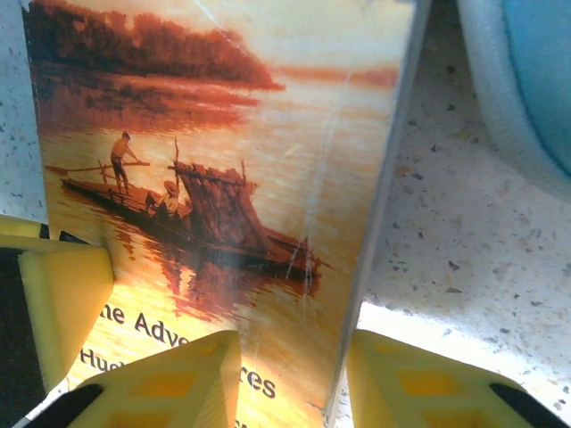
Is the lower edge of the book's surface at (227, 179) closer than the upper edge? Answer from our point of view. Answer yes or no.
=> No.
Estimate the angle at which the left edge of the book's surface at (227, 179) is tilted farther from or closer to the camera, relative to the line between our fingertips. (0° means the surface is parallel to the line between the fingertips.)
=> Farther by 23°.
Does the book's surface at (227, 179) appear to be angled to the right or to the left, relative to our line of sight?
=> Left.
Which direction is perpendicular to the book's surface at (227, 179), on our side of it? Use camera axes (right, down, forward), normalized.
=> (-0.40, 0.27, -0.87)
